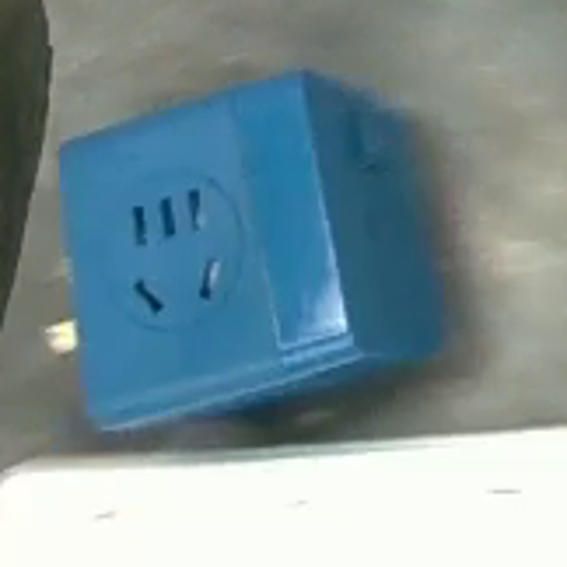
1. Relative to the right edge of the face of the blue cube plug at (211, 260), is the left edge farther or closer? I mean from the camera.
Farther.
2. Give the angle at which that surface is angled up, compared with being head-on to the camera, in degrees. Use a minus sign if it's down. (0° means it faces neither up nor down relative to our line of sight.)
0
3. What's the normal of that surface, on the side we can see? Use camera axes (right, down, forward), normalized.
x=-0.43, y=0.01, z=-0.90
